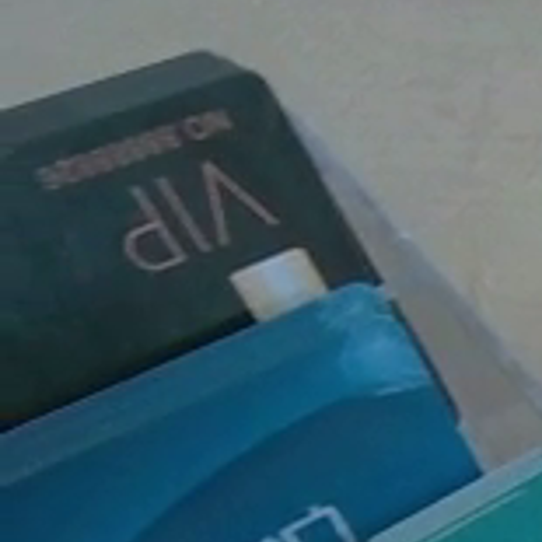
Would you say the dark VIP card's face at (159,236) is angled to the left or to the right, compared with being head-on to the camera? to the right
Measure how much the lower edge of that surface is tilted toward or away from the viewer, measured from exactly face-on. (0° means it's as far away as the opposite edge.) toward the viewer by 13 deg
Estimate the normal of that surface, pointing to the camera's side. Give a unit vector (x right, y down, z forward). x=0.30, y=-0.20, z=-0.93
